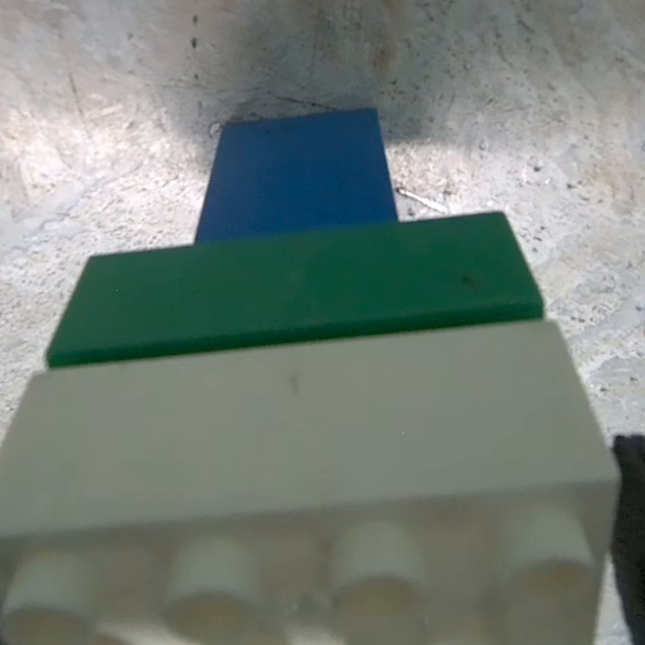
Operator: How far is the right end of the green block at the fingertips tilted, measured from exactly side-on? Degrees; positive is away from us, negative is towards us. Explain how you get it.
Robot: Ends: right [534, 259]; left [46, 320]
Axis, left to right (right, down, forward): x=0.99, y=-0.11, z=-0.05
Result: -5
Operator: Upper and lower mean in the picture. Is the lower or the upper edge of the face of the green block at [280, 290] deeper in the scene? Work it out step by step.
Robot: Normal (right, down, forward): x=-0.11, y=-0.71, z=-0.70
Result: the upper edge
